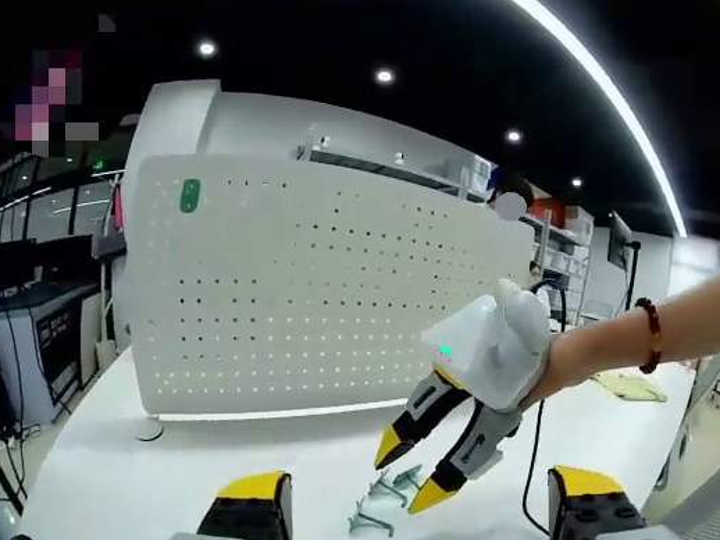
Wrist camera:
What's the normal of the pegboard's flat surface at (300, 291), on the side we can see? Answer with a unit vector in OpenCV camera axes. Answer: x=0.34, y=0.09, z=-0.94
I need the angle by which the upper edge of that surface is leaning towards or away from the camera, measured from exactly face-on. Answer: Towards by 9 degrees
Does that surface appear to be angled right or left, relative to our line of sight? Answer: Right
